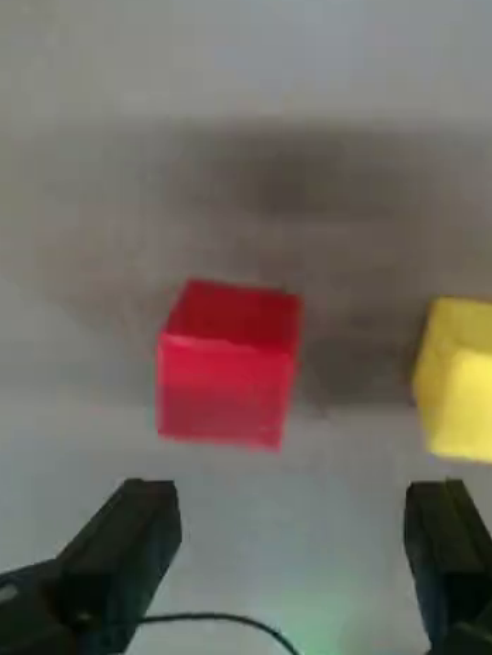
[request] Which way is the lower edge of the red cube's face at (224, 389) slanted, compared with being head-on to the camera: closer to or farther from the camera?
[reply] Farther
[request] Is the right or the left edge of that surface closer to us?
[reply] Right
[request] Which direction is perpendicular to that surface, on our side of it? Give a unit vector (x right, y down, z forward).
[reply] x=-0.12, y=0.49, z=-0.86
